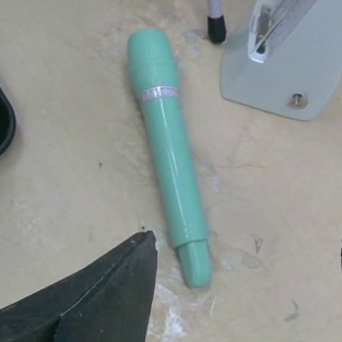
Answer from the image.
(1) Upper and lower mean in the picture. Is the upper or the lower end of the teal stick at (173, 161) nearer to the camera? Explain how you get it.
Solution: Ends: upper (143, 29); lower (202, 288)
Axis, lower to upper (right, down, forward): [-0.21, -0.95, 0.24]
Result: the lower end
